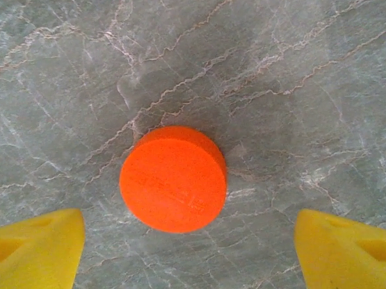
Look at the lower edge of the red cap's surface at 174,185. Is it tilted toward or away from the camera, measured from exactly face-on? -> Away from the camera
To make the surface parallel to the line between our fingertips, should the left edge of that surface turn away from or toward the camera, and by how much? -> Turn it toward the camera by 7 degrees
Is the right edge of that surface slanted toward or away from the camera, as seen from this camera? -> Toward the camera
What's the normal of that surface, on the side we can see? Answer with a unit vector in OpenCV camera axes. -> (-0.10, 0.36, -0.93)
